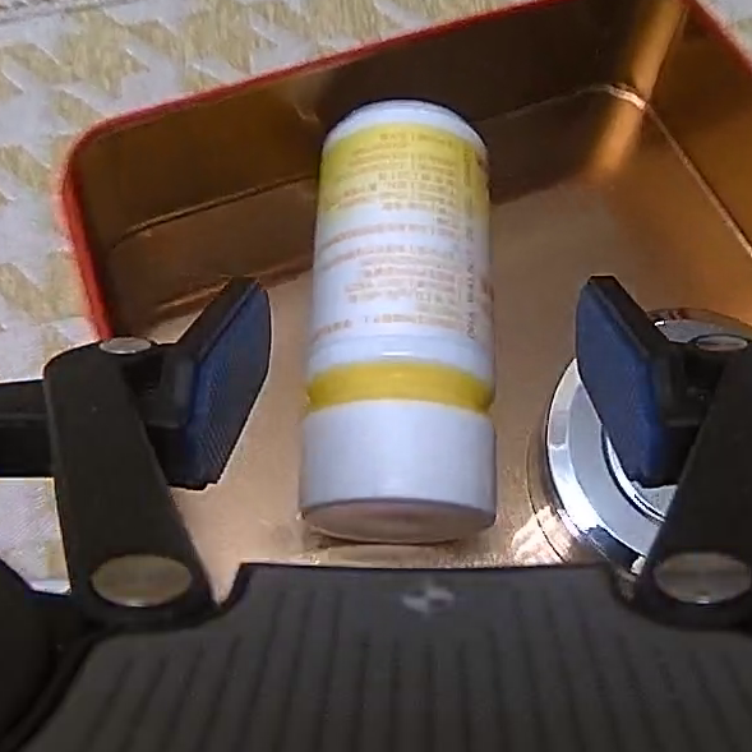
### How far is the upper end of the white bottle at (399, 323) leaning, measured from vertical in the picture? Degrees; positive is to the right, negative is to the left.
0

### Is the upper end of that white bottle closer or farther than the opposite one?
Farther.

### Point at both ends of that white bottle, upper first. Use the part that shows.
(398, 101) and (400, 543)

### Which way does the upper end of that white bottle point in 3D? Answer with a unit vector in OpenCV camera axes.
x=0.01, y=-0.93, z=0.37

